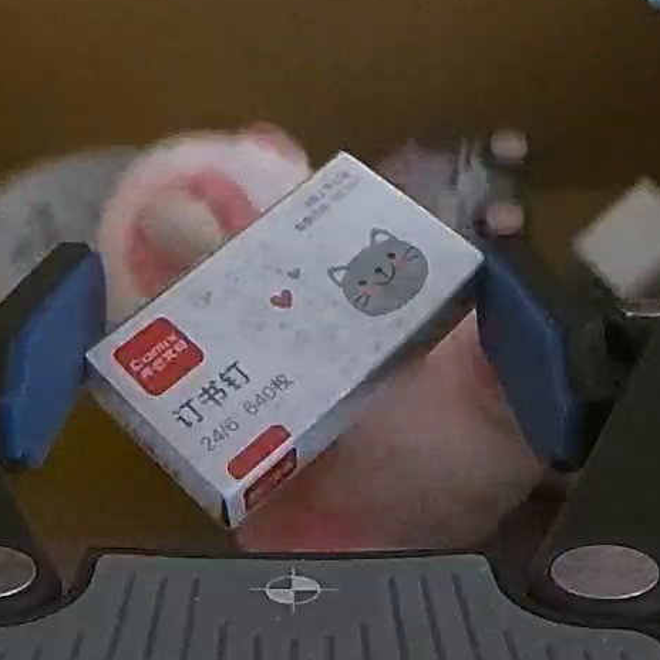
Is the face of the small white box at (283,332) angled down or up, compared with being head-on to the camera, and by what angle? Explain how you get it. Normal (right, down, forward): x=0.01, y=-0.48, z=-0.87
Result: 29° up
